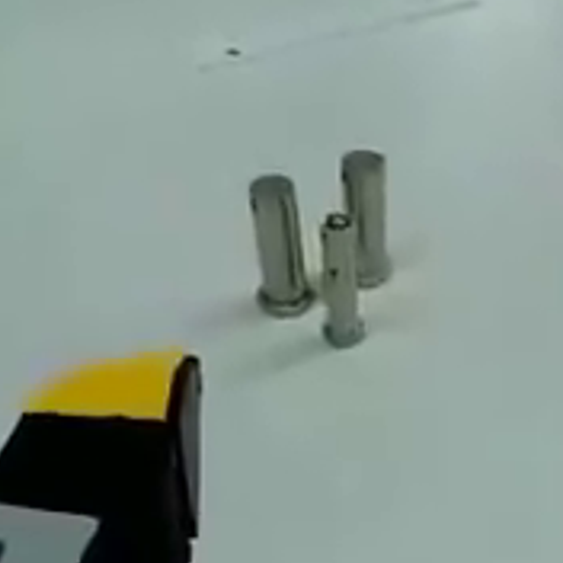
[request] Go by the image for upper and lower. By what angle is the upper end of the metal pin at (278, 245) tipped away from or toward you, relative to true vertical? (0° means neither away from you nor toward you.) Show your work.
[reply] Ends: upper (270, 174); lower (288, 316)
Axis, lower to upper (right, down, forward): x=-0.09, y=-0.74, z=-0.66
Up: x=-0.08, y=-0.73, z=-0.68
Result: 1 degree away
